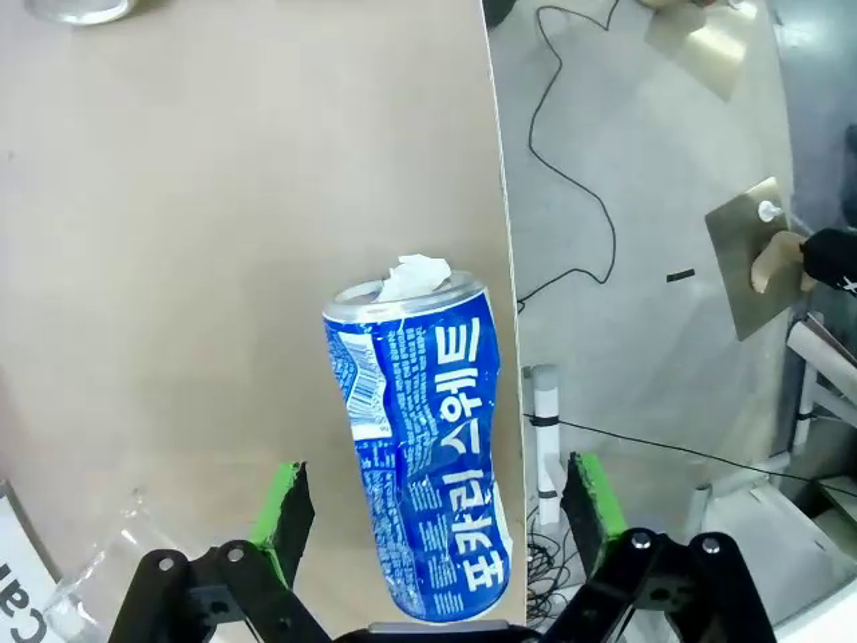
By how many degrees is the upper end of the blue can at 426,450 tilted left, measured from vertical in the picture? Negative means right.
8
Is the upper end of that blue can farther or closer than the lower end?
closer
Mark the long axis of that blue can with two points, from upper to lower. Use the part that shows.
403,278 and 450,621
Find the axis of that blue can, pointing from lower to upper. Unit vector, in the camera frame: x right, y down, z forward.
x=-0.11, y=-0.95, z=-0.28
